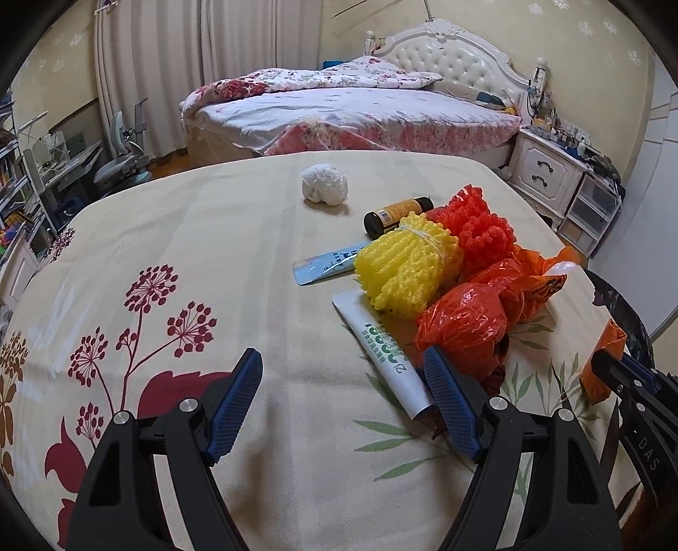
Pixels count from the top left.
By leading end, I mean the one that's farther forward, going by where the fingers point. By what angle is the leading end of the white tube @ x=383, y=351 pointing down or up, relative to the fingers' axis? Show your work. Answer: Ends: upper x=342, y=290; lower x=423, y=411
Axis, lower to upper (right, down, forward): x=-0.37, y=-0.53, z=0.76
Fingers: x=0.00, y=-0.23, z=0.97
Result: 21 deg up.
